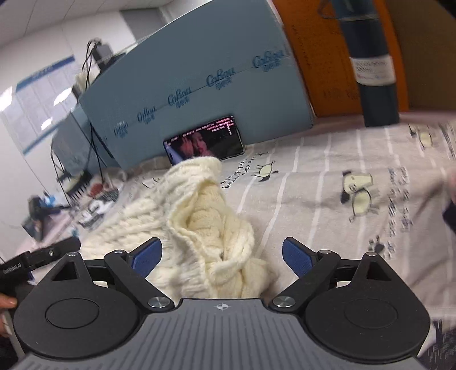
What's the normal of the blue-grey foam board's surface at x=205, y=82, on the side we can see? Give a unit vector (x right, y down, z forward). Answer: (-0.20, 0.60, -0.77)
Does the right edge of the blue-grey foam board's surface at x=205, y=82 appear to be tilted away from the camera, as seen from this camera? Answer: No.
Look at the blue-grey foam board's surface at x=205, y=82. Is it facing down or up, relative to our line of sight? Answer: Down.
